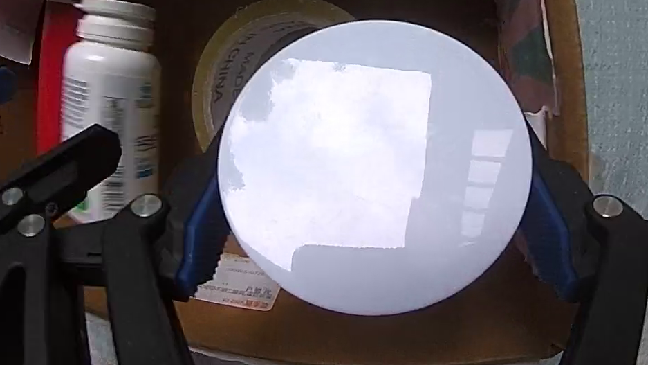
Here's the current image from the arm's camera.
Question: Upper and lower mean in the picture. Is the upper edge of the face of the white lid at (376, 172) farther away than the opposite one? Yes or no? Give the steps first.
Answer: Normal (right, down, forward): [-0.18, -0.14, -0.97]
Result: Yes.

